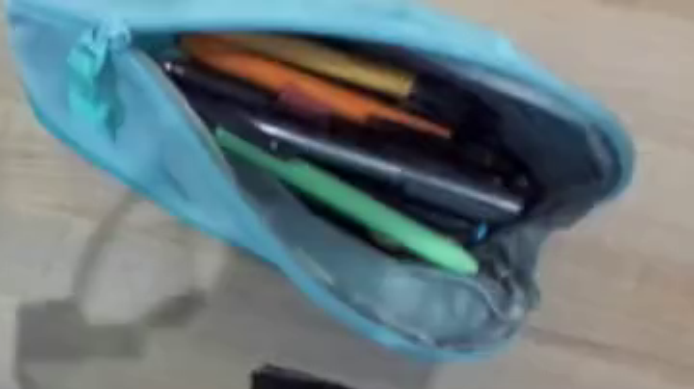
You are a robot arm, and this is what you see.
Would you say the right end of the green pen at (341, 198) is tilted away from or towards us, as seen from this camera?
away
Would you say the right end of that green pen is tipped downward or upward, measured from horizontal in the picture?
down
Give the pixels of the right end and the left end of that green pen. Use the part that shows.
(478, 270) and (214, 132)
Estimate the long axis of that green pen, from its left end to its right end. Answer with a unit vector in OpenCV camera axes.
(0.85, 0.49, 0.18)
